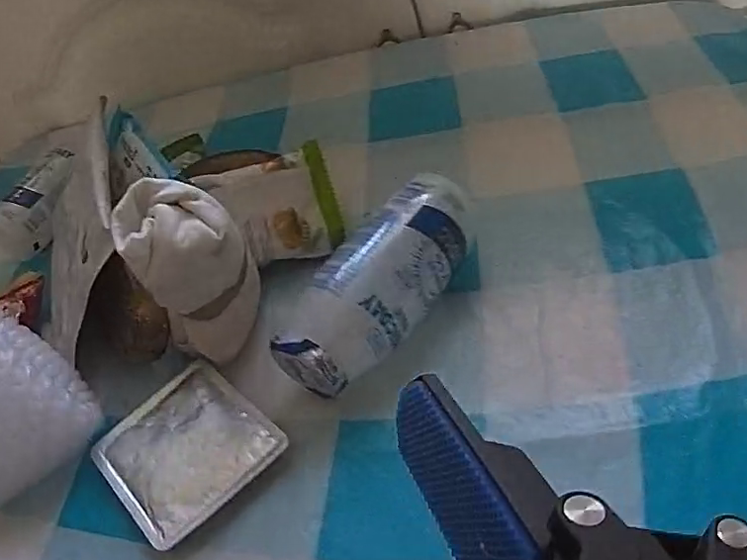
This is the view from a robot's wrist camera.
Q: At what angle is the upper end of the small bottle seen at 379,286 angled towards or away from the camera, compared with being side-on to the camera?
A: Away by 22 degrees
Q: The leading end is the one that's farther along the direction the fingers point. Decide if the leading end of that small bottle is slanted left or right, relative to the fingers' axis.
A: Right
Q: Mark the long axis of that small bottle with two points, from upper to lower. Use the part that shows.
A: 460,189 and 292,379
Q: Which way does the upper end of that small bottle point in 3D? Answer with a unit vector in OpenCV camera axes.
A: [0.63, -0.69, 0.36]
